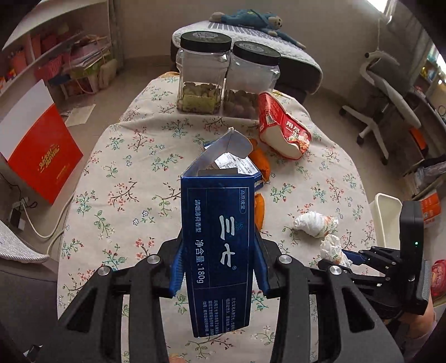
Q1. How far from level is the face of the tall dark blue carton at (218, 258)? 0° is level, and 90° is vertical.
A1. 26 degrees

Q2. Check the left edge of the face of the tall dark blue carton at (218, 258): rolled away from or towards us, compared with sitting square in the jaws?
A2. Towards

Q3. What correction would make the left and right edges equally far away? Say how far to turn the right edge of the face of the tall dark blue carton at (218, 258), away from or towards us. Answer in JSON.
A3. {"turn": "towards", "degrees": 11}

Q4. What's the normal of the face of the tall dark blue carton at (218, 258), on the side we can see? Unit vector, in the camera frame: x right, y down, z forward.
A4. x=0.20, y=-0.07, z=-0.98

